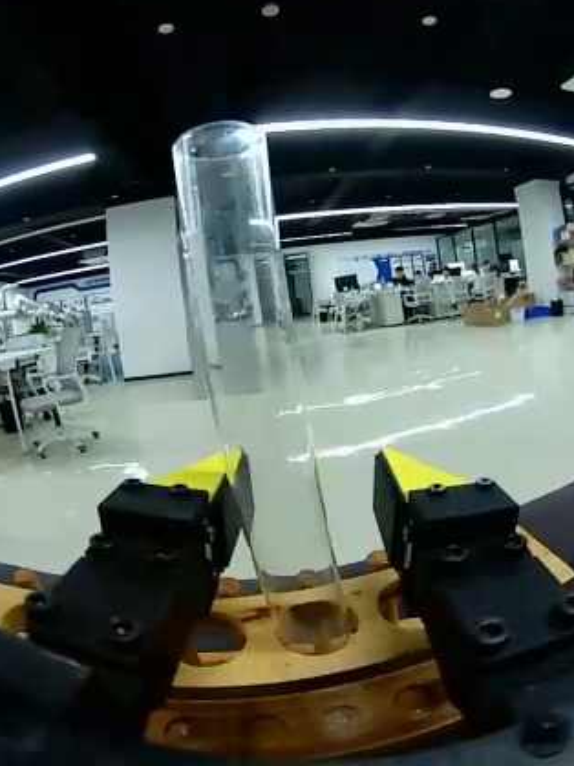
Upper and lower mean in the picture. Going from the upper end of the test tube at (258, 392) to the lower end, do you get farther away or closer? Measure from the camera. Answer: farther away
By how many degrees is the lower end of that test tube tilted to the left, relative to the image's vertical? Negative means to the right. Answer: -12
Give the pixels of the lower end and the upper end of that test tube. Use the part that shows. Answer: (326, 652) and (216, 122)
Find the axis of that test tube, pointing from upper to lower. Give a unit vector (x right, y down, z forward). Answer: [0.19, 0.97, 0.15]
